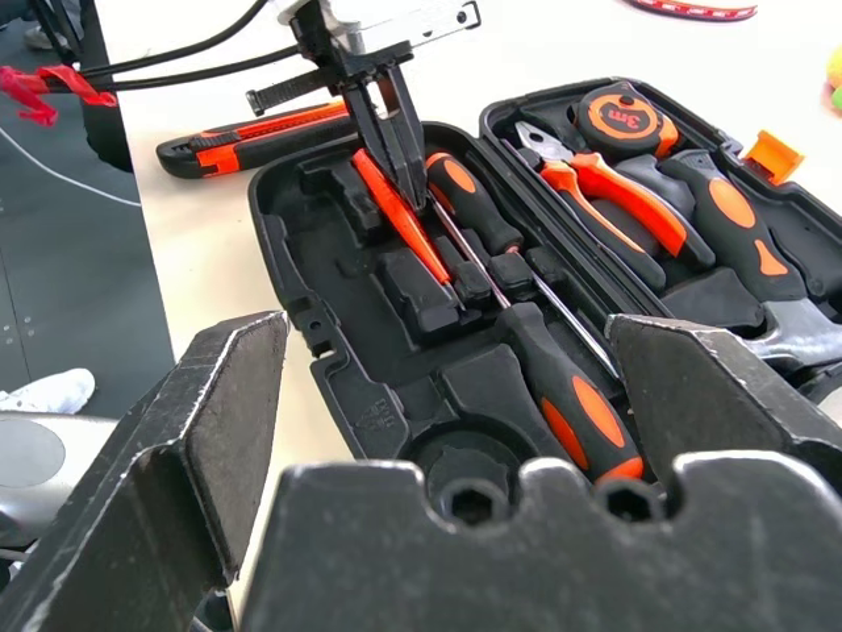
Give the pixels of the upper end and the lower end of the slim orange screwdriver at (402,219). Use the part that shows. (355,152) and (447,283)
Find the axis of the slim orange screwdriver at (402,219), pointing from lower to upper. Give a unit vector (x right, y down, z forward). (-0.51, -0.78, 0.37)
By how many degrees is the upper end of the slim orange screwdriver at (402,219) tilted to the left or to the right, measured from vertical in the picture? 35 degrees left
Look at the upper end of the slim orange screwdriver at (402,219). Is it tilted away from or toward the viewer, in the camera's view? away
